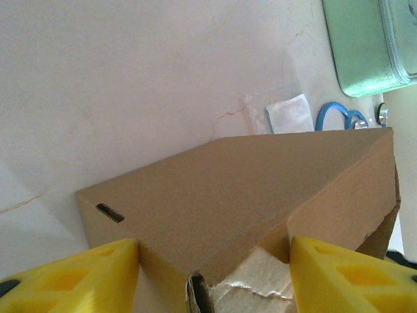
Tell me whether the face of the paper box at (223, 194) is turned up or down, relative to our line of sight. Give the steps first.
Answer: Normal (right, down, forward): [-0.22, -0.95, -0.24]
Result: up
